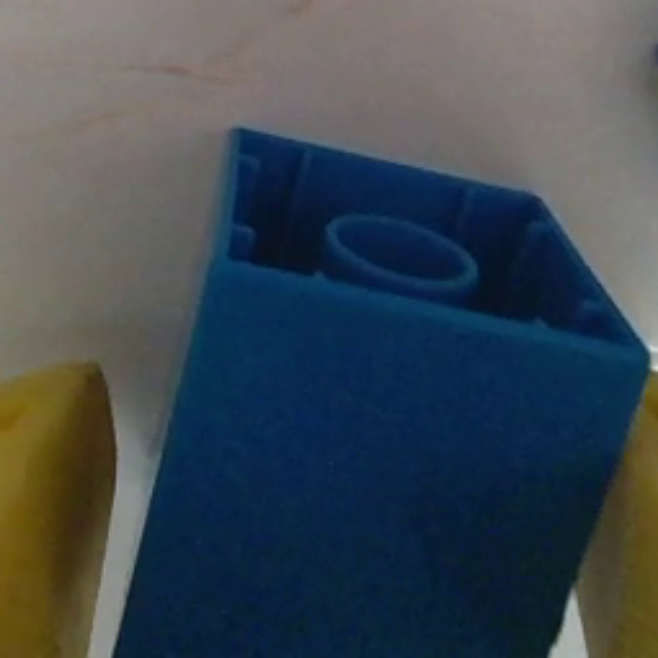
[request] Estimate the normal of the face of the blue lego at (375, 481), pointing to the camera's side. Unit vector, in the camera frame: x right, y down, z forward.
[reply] x=0.06, y=0.44, z=-0.90
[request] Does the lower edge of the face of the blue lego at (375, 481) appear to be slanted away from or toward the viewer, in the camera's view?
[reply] Away.
